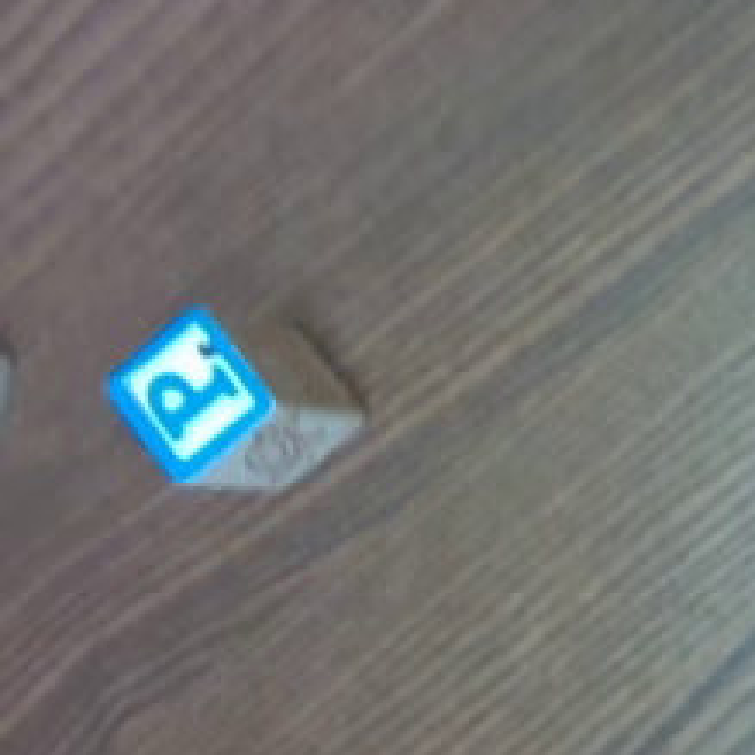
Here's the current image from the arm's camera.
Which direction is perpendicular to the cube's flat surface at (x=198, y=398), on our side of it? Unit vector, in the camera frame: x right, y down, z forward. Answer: (-0.56, -0.12, -0.82)
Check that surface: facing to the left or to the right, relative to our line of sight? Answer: To the left
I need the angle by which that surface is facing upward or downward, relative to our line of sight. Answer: Upward by 7 degrees
